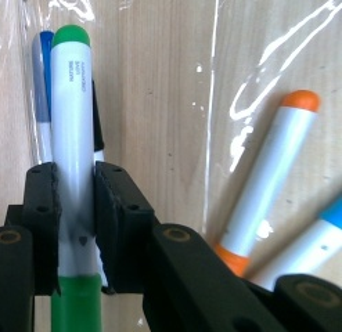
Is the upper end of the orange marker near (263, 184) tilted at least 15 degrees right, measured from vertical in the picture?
Yes.
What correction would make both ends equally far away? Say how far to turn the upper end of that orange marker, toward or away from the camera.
Turn it away from the camera by 5 degrees.
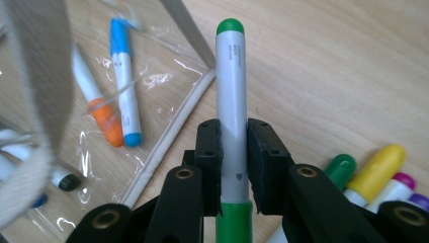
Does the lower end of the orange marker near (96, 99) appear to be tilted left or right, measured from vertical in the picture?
Right.
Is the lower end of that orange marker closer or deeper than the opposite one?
Closer.
